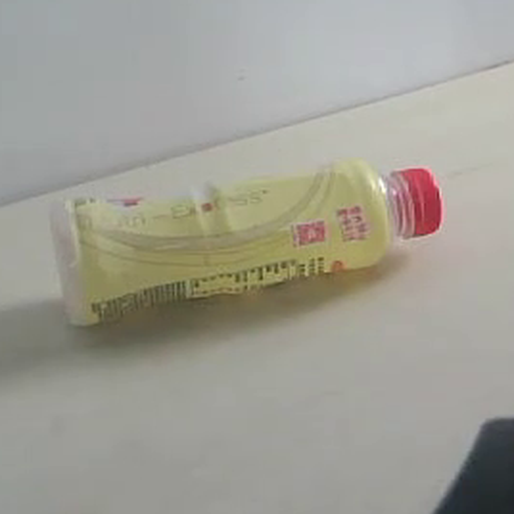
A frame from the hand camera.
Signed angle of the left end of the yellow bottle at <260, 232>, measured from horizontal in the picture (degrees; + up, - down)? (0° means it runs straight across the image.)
-12
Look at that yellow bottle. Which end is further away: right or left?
the right end
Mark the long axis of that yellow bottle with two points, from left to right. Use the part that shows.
<58, 275> and <439, 194>
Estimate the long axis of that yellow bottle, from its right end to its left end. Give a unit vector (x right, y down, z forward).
(-0.97, 0.22, -0.14)
